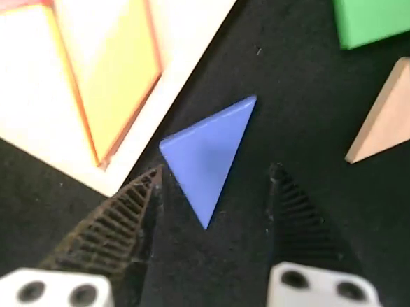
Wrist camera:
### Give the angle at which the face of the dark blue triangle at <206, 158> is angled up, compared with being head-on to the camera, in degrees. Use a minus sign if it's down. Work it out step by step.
Normal (right, down, forward): [0.06, 0.38, -0.92]
Result: -23

